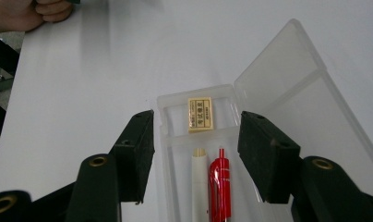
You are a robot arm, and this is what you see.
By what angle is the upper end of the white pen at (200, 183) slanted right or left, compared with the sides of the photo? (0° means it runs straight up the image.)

left by 1 degree

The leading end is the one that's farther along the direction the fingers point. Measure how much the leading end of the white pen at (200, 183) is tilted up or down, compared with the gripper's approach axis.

up by 51 degrees

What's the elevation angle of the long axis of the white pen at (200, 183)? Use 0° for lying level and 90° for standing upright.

5 degrees

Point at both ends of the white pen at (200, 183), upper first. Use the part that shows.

(199, 148) and (200, 221)

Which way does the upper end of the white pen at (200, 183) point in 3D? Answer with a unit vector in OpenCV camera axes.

x=0.01, y=-0.93, z=0.37

